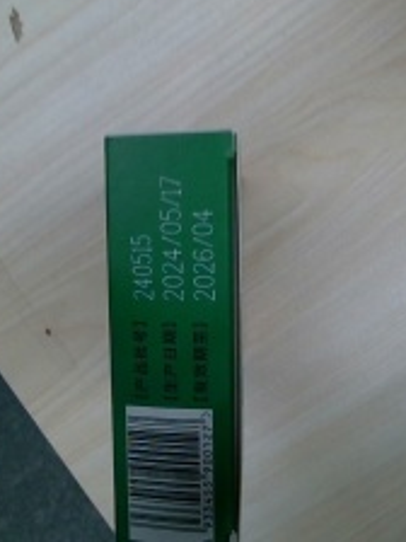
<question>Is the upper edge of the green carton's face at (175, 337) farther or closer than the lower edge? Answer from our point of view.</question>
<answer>closer</answer>
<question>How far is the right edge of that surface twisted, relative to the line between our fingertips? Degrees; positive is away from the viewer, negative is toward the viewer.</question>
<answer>-9</answer>
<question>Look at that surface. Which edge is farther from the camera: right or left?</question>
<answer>the left edge</answer>
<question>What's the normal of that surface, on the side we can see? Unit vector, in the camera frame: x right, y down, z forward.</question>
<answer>x=-0.09, y=0.12, z=-0.99</answer>
